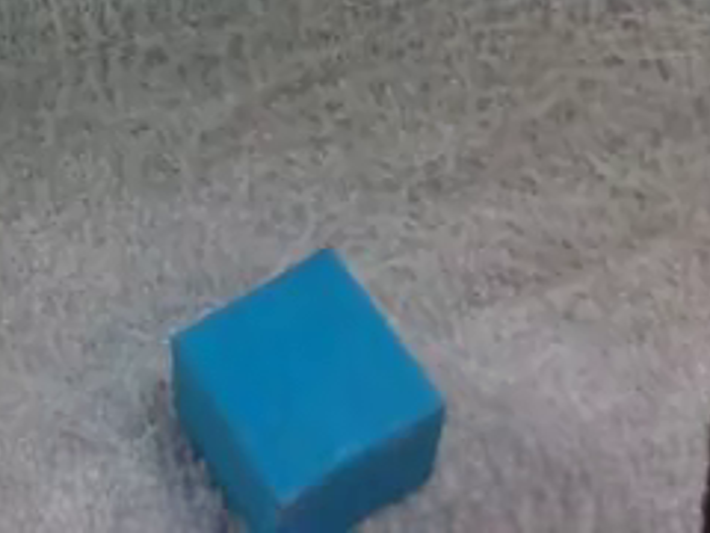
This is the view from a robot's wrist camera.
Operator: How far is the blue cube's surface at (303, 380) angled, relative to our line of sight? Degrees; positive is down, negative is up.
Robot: -20
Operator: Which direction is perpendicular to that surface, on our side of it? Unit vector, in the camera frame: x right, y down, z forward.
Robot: [0.00, -0.39, -0.92]
